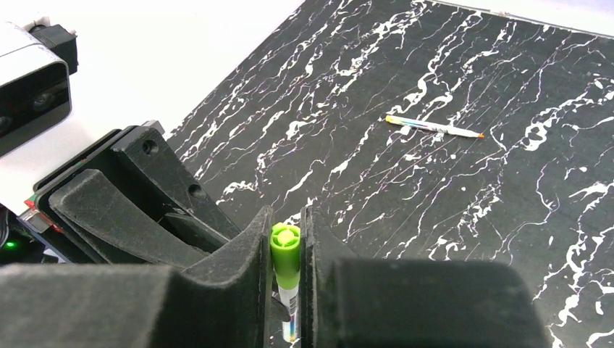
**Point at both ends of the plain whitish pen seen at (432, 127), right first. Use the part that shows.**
(484, 137) and (385, 118)

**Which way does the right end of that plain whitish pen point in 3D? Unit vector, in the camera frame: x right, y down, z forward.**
x=0.83, y=0.26, z=-0.49

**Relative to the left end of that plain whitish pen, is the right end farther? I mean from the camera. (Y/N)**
N

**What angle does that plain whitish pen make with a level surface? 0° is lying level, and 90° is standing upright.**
2°.

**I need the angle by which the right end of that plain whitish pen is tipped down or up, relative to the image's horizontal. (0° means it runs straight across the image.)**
Down by 11°.

